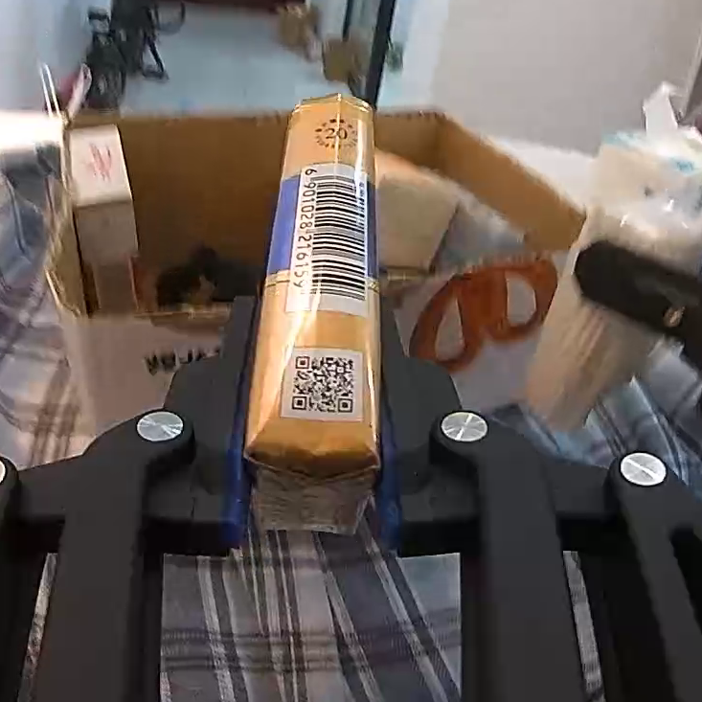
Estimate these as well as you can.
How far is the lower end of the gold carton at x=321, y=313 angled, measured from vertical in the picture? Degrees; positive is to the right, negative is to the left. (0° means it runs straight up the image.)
-5
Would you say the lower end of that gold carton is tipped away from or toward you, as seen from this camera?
Toward me.
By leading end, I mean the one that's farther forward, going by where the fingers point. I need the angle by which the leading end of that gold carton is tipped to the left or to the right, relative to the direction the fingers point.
5 deg to the right.
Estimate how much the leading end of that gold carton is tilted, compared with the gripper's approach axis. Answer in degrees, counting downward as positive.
-22
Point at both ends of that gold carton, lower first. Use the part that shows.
x=303, y=528 and x=338, y=95
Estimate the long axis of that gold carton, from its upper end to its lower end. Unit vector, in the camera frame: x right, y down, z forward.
x=-0.03, y=0.83, z=-0.56
